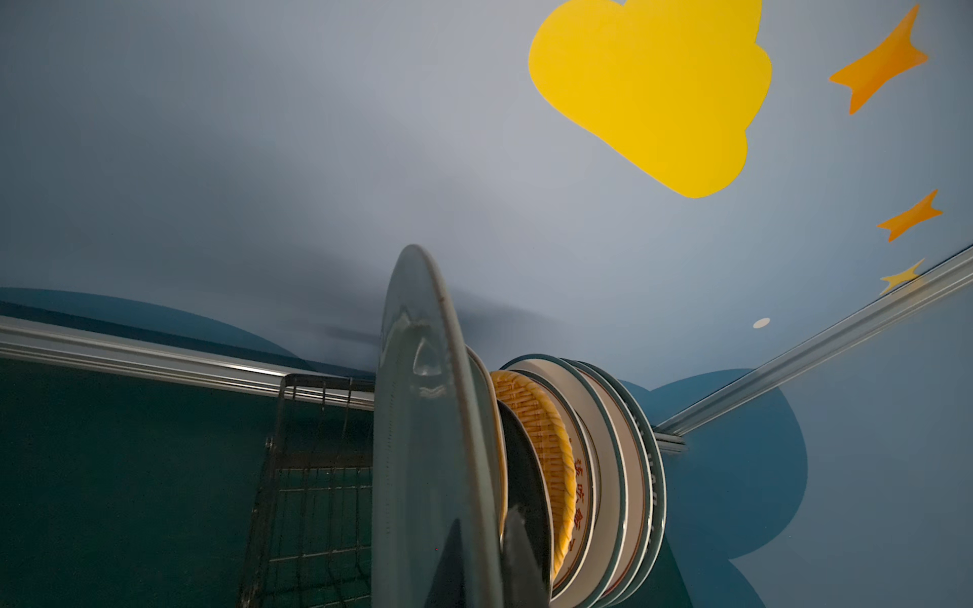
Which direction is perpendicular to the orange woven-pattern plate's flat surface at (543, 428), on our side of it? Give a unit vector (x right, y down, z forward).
(-0.63, -0.46, -0.63)

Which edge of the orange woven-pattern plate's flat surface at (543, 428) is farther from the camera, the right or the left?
Left.

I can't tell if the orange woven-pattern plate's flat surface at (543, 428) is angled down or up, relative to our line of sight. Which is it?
Up.

